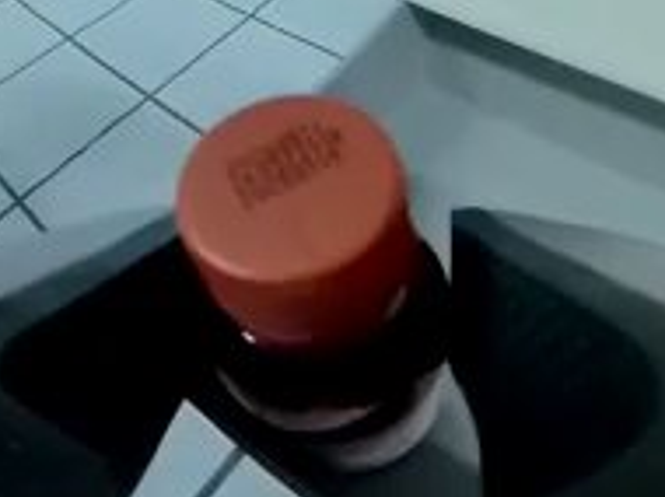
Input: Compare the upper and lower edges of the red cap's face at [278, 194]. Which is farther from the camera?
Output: upper
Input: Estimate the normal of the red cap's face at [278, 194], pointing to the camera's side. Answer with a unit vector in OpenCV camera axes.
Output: x=-0.05, y=-0.44, z=-0.90
